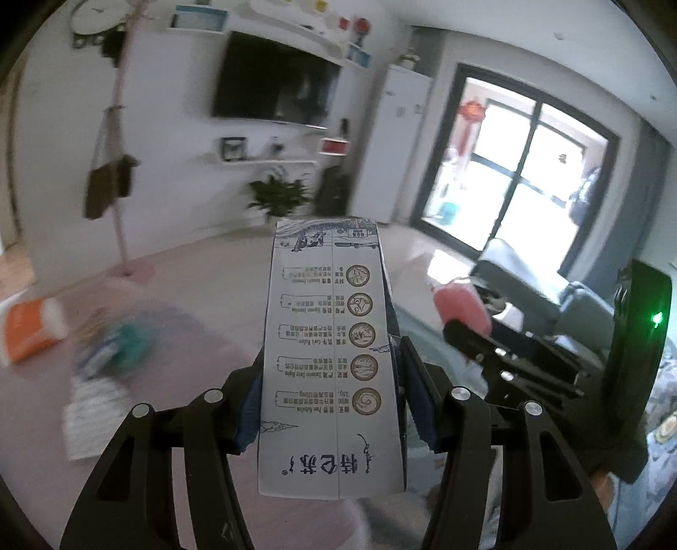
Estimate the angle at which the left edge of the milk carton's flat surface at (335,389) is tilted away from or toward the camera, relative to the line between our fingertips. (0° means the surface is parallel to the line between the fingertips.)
1 deg toward

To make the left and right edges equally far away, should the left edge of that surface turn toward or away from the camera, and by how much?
Turn it 1 deg away from the camera

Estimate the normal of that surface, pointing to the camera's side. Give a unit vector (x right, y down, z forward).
(0.03, -0.54, -0.84)

